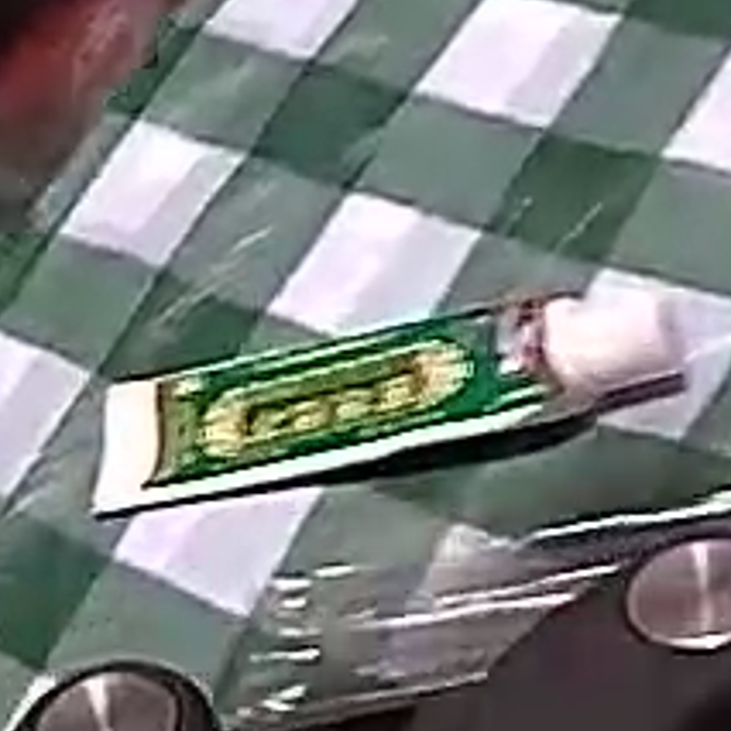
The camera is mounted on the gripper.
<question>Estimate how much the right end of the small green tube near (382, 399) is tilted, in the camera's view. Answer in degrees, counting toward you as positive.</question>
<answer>26</answer>
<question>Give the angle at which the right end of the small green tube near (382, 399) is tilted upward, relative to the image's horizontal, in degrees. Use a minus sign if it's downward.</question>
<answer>12</answer>
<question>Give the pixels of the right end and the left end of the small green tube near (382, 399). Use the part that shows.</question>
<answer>(686, 332) and (80, 458)</answer>
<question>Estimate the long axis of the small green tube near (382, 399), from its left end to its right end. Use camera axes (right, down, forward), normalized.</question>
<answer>[0.88, -0.21, -0.43]</answer>
